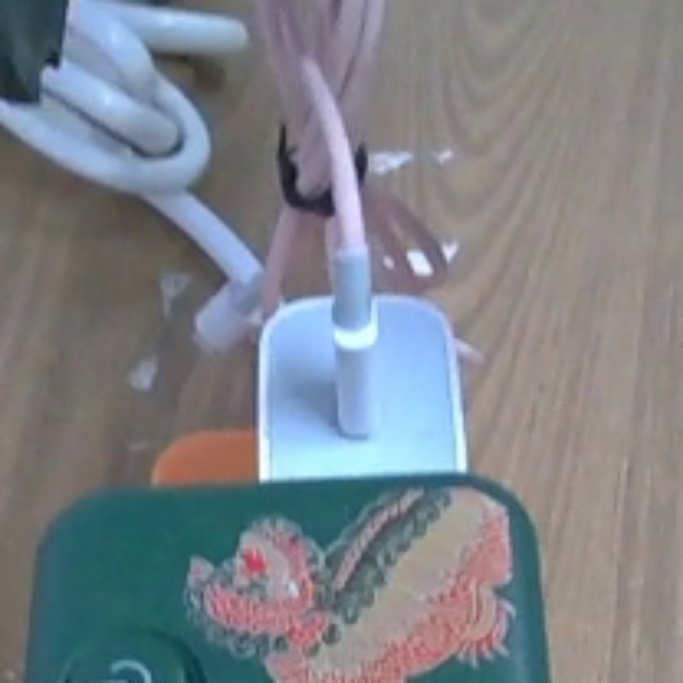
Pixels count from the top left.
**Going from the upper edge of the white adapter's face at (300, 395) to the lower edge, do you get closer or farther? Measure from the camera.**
Closer

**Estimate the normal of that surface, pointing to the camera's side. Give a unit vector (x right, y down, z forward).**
(-0.06, -0.68, -0.73)

